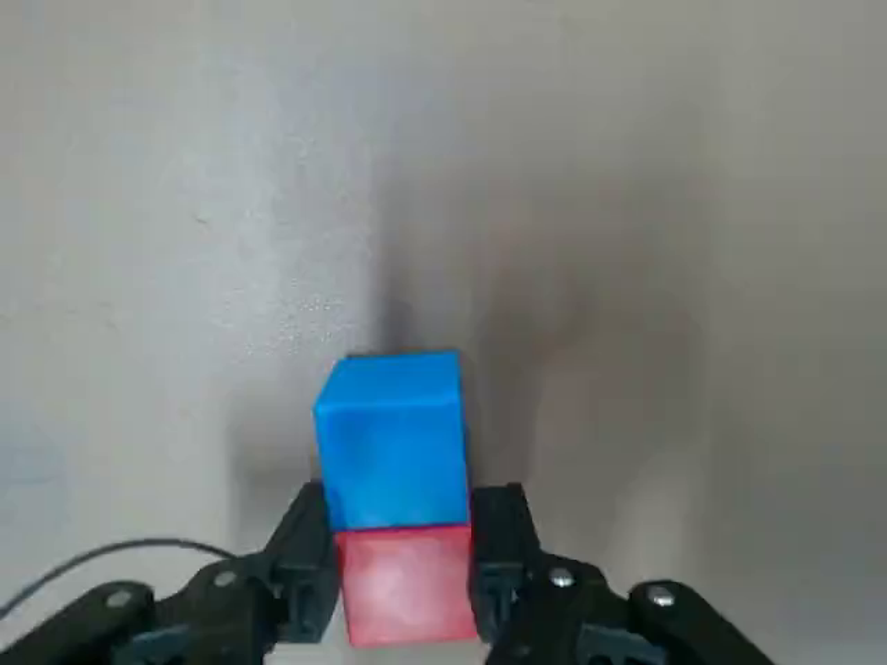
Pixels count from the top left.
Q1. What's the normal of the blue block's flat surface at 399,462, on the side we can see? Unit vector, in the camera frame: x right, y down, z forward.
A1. (0.01, 0.11, -0.99)

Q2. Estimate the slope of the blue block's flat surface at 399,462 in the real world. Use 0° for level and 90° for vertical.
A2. 2°

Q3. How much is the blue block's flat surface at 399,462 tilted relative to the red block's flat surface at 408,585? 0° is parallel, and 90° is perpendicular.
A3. 1°

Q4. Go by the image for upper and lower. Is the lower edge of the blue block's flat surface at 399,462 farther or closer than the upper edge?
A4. farther

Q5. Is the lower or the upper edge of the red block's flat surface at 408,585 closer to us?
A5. the upper edge

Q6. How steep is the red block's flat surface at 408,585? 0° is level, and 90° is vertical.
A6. 3°

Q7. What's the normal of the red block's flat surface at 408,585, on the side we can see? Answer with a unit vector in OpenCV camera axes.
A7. (0.00, 0.12, -0.99)

